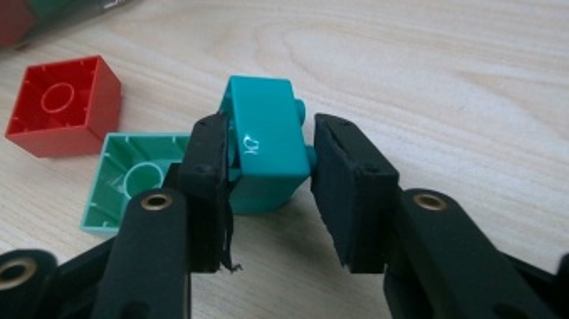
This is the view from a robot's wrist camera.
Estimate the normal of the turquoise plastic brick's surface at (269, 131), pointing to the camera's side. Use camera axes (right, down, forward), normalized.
(0.26, -0.47, -0.84)

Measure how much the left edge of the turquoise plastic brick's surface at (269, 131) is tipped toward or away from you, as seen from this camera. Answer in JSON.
{"direction": "toward", "degrees": 16}

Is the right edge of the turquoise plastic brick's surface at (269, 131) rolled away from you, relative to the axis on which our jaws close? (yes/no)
yes

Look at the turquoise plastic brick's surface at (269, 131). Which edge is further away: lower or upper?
the upper edge

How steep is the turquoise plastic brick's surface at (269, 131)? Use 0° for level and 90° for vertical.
20°

